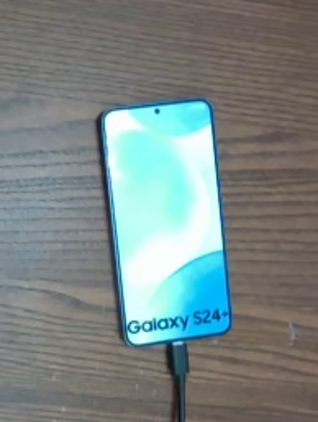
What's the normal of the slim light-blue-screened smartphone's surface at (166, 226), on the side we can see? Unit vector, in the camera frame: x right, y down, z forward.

[0.44, -0.06, -0.89]

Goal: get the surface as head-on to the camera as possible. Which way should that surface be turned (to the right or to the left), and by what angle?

Turn it 27 deg left

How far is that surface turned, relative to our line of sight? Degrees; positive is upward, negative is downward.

2

